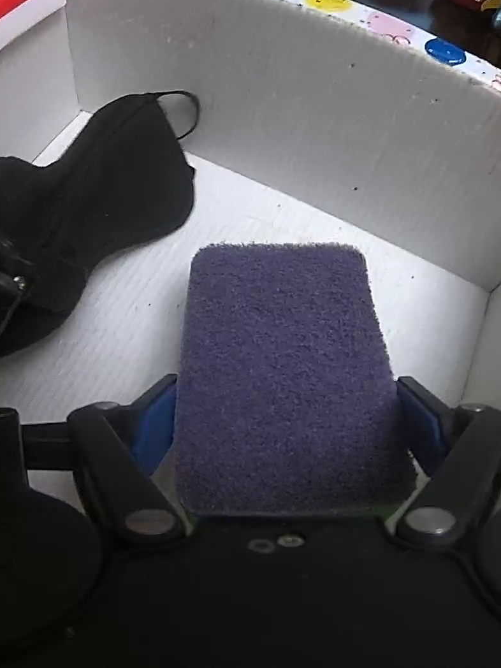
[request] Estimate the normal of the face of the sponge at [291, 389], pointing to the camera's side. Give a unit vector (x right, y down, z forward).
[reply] (0.01, -0.56, -0.83)
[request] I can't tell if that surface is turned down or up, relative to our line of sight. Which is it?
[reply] up
